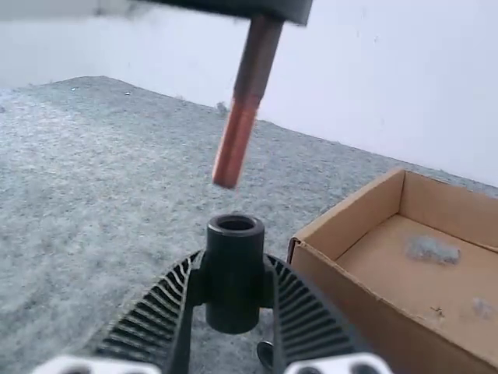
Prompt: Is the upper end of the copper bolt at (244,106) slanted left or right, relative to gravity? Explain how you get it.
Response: Ends: upper (268,17); lower (223,187)
Axis, lower to upper (right, down, forward): [0.27, -0.91, -0.30]
Up: [0.07, -0.88, -0.46]
Result: Right.

